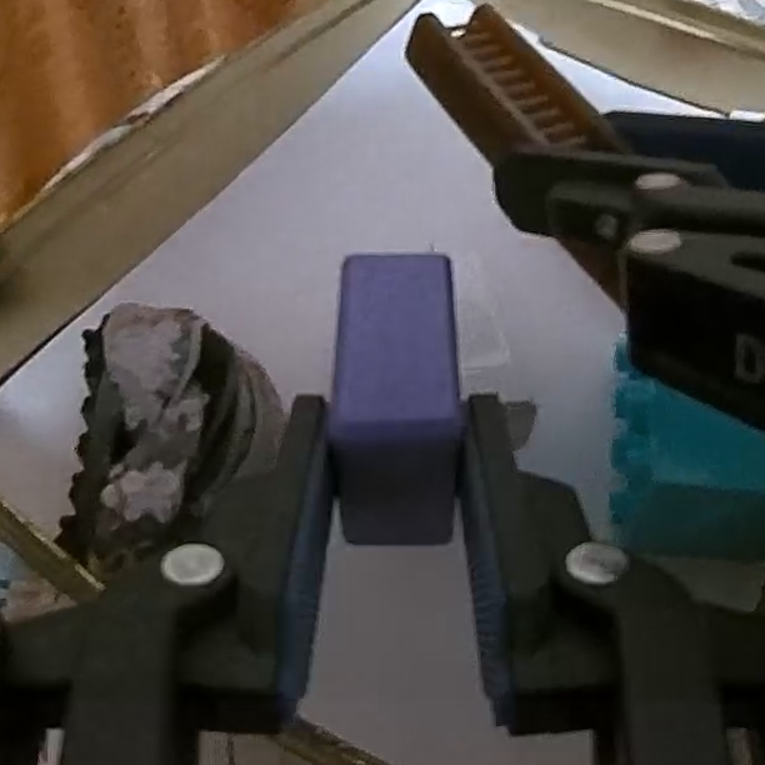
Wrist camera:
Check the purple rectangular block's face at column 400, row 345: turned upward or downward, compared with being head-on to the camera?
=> Upward.
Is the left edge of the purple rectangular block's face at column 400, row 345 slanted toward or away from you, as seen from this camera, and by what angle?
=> Toward me by 3°.
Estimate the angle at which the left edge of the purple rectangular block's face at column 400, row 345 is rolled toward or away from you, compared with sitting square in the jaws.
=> Toward me by 1°.
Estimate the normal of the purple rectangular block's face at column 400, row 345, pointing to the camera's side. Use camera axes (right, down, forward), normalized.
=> x=0.03, y=-0.58, z=-0.82
